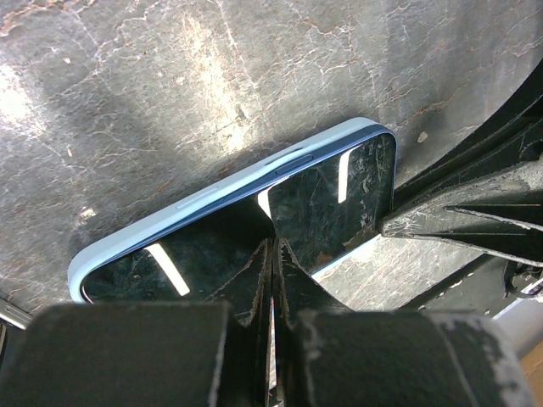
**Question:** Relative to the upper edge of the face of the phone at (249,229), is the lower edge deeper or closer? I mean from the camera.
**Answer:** deeper

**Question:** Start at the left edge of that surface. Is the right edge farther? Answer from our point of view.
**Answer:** yes

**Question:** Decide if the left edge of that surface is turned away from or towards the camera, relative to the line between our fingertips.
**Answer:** towards

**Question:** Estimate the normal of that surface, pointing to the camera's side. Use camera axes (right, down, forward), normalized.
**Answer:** (0.43, 0.50, -0.75)

